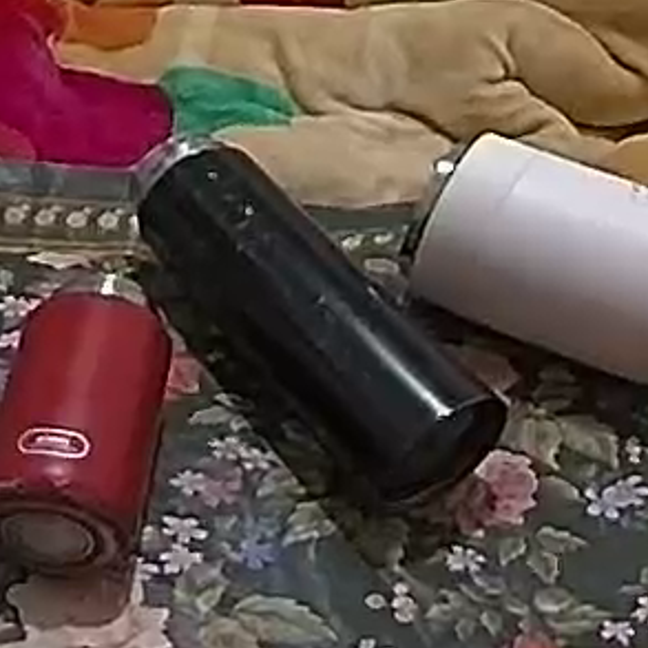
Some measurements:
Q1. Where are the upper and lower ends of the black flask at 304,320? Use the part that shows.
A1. 155,151 and 458,481

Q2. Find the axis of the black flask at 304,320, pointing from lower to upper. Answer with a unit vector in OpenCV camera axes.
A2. (-0.55, -0.63, 0.54)

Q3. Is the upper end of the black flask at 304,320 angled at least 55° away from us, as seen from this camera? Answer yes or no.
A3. no

